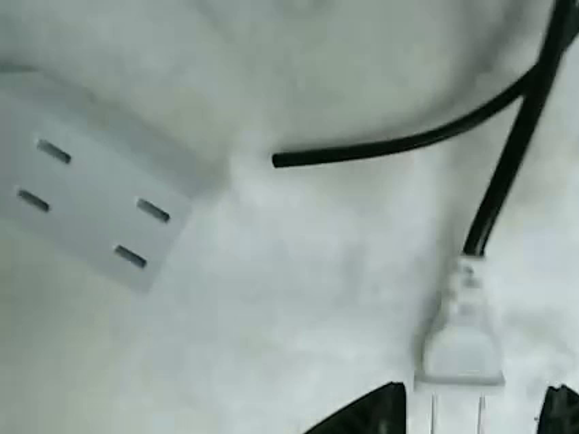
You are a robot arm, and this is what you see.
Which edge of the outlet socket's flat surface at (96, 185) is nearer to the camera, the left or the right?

Right.

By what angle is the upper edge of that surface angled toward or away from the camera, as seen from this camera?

13° toward.

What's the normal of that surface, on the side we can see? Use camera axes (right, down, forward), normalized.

x=-0.17, y=0.24, z=-0.96

